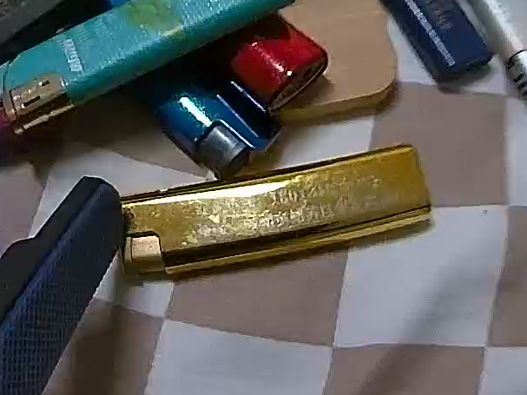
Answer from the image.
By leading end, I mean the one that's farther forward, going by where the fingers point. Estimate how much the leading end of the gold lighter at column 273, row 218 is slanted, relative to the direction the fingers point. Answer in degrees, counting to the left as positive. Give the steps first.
Ends: right column 427, row 183; left column 118, row 244
Axis, left to right (right, down, forward): [0.98, -0.20, 0.08]
Fingers: [0.15, -0.54, 0.83]
Result: -72
